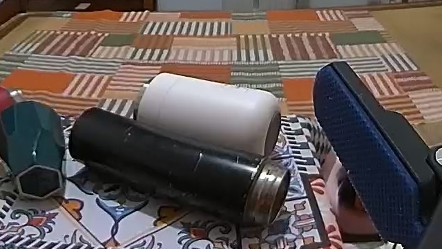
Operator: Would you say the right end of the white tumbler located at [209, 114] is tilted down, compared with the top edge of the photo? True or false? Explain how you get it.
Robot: Ends: right [278, 130]; left [139, 96]
Result: True.
